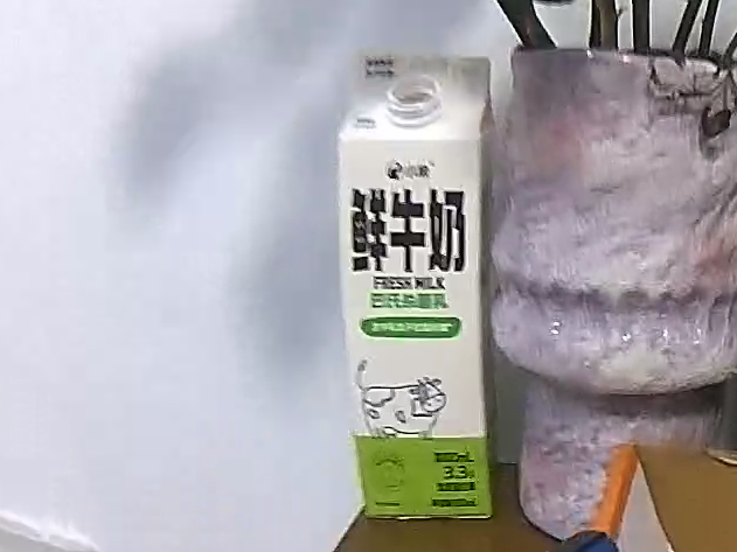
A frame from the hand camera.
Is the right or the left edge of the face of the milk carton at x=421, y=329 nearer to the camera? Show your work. Normal (right, down, forward): [-0.22, 0.26, -0.94]
Result: right
